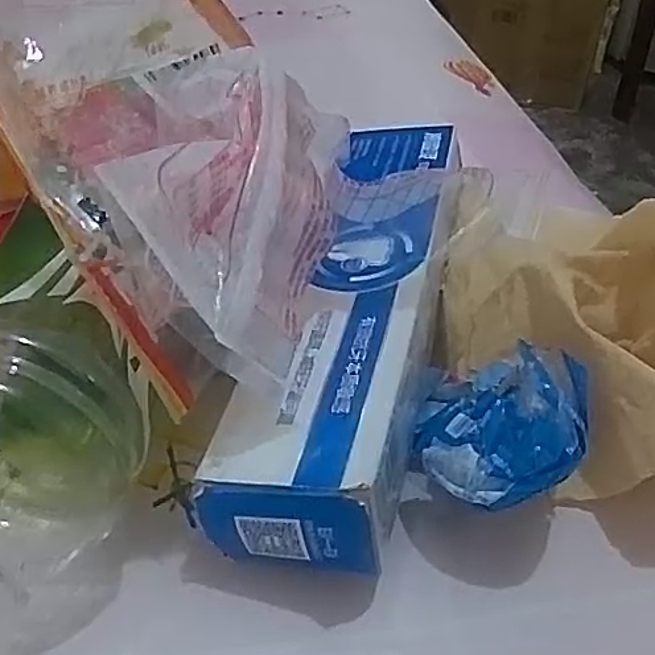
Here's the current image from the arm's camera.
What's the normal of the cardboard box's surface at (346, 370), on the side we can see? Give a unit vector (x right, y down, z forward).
(-0.16, -0.78, -0.61)
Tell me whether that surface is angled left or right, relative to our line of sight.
left
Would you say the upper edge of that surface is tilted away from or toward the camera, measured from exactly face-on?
away
